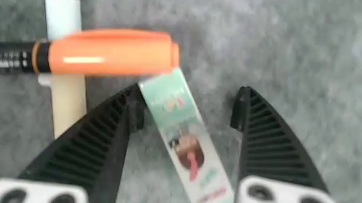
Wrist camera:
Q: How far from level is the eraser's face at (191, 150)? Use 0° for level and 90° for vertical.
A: 4 degrees
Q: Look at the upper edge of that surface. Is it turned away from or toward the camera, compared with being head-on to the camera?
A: toward the camera
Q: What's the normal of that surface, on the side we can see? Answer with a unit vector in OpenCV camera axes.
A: x=0.16, y=0.24, z=-0.96
